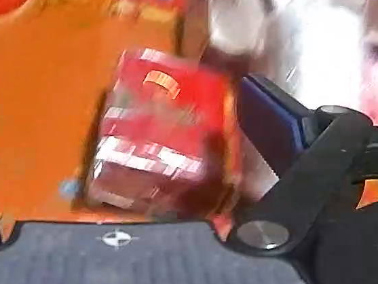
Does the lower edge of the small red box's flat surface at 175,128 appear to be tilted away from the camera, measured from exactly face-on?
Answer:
no
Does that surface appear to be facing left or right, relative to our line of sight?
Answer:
right
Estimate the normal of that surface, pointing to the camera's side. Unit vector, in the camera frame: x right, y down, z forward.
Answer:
x=0.29, y=-0.61, z=-0.74
